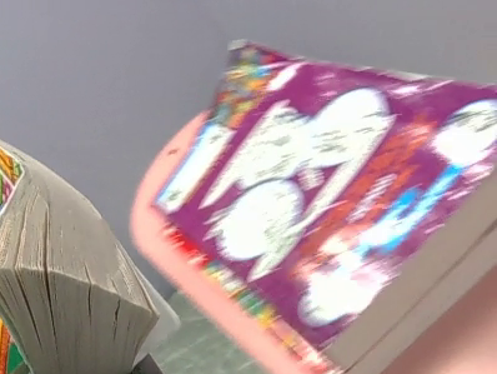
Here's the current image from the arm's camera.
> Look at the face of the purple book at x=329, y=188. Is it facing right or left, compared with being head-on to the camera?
Left
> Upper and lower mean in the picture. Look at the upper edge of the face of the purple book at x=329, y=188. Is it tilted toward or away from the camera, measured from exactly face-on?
Away from the camera
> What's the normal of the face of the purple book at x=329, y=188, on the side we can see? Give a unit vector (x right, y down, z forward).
[-0.61, -0.47, -0.64]
